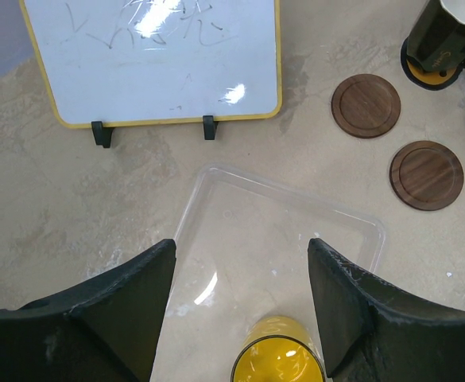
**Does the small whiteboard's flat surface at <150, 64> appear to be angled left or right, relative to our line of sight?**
Left

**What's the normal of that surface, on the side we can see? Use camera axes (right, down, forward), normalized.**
[-0.11, 0.39, -0.91]

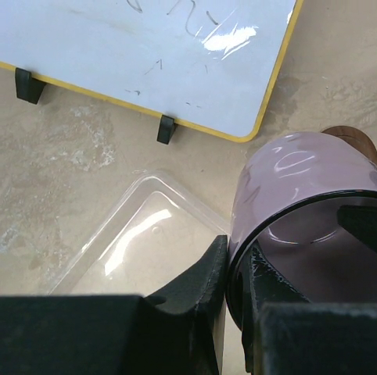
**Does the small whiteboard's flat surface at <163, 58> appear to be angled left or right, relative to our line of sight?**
Left

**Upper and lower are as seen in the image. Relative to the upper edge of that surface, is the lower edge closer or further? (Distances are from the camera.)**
Further

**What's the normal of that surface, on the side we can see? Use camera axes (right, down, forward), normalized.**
[-0.23, 0.50, -0.84]

